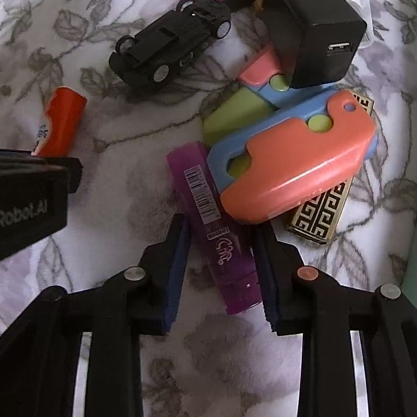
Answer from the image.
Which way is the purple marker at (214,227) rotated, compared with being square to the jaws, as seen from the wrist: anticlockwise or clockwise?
anticlockwise
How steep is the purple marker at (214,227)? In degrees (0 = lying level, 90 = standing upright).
2°
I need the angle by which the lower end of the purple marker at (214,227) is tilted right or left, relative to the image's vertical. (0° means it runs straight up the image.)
23° right
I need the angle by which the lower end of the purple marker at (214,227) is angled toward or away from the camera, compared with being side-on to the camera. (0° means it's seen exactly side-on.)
9° toward the camera
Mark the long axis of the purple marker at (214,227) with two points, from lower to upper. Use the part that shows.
(250,307) and (180,146)
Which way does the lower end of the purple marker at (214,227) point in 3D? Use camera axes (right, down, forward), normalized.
x=0.38, y=0.90, z=-0.21
